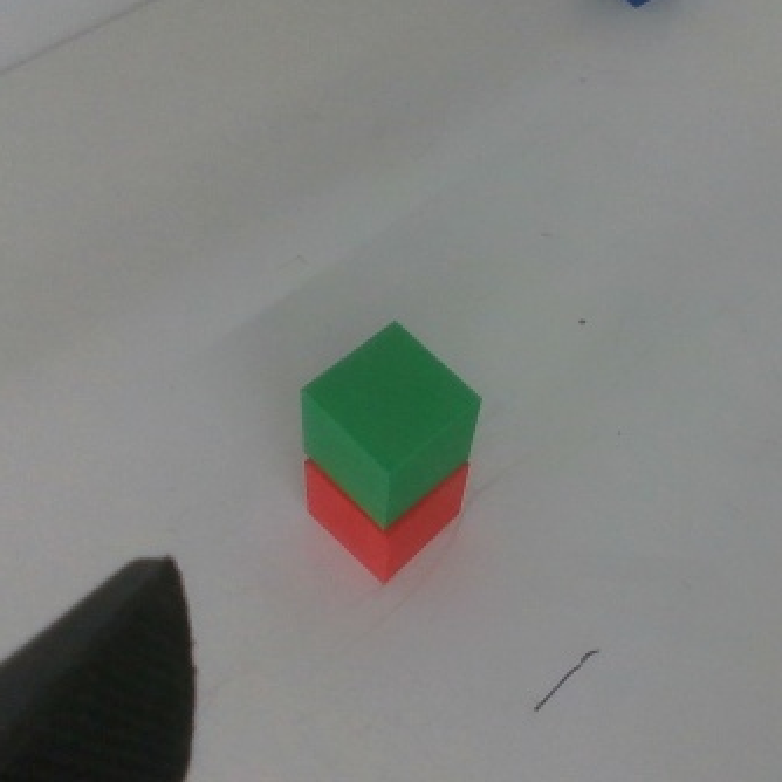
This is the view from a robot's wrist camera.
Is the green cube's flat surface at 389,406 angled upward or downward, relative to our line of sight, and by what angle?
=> up by 21 degrees
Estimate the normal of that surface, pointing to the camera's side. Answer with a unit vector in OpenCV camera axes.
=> (0.06, -0.37, -0.93)
